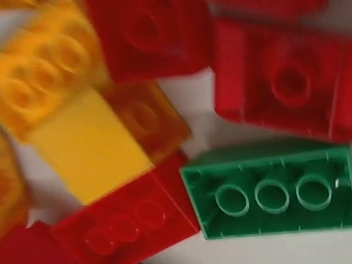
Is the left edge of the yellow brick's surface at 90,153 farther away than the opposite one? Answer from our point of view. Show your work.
Normal (right, down, forward): (-0.46, 0.35, -0.82)
Result: yep
